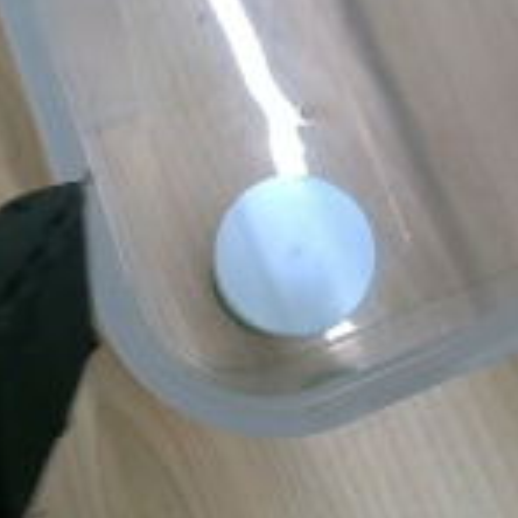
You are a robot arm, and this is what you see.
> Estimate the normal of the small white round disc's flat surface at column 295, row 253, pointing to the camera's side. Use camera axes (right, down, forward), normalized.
[0.03, -0.05, -1.00]
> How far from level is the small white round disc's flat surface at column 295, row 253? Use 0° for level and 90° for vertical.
5°
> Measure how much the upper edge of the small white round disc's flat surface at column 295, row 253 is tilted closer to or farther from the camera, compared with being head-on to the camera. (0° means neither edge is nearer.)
farther by 3°
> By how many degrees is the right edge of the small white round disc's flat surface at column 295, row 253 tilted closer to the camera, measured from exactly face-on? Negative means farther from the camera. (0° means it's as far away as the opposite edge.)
-4
